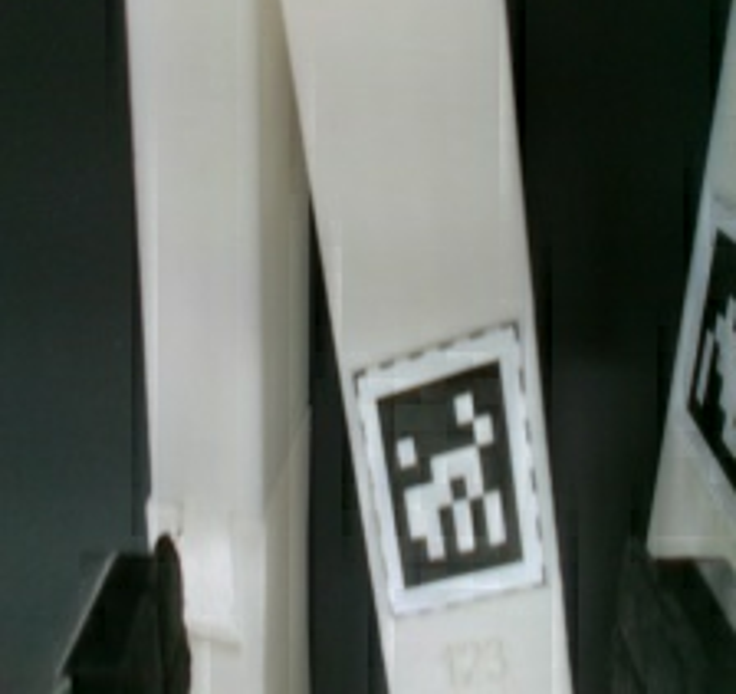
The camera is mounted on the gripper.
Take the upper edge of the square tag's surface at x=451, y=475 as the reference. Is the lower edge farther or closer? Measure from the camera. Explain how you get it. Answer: Normal (right, down, forward): (-0.16, 0.31, -0.94)
Result: farther
